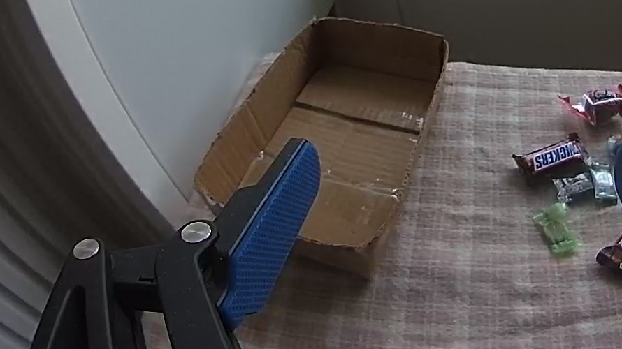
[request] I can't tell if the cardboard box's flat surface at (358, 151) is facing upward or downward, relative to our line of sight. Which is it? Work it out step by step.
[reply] Normal (right, down, forward): x=-0.22, y=-0.57, z=-0.79
Result: Up.
